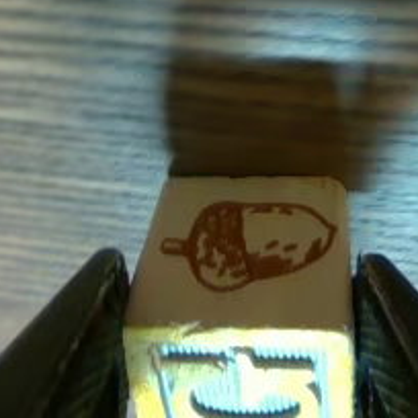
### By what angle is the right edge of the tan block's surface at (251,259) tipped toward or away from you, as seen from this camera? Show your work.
Normal (right, down, forward): [-0.08, -0.78, -0.62]
Result: toward by 4 degrees

